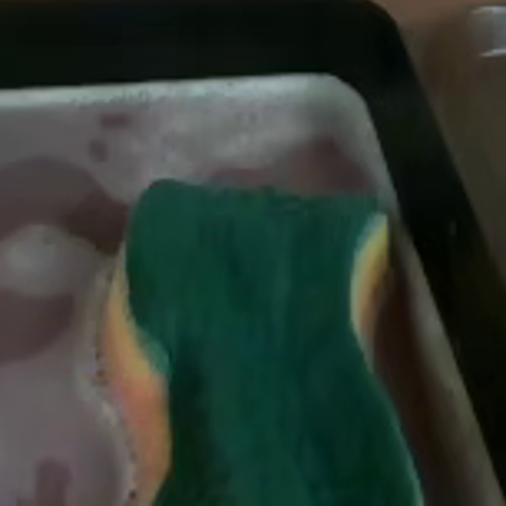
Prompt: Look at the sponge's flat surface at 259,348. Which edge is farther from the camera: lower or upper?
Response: the upper edge

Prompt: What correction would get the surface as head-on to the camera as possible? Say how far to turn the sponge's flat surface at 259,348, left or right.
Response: turn it 4° left

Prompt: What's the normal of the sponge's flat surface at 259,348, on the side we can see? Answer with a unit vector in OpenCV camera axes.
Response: [0.05, -0.64, -0.76]

